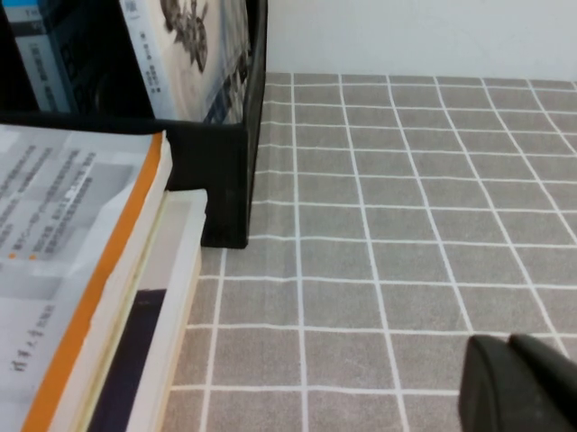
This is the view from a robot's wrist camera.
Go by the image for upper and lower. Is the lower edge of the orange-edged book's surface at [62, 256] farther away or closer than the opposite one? closer
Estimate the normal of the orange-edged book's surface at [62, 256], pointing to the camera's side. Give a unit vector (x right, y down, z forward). x=0.08, y=-0.77, z=-0.63
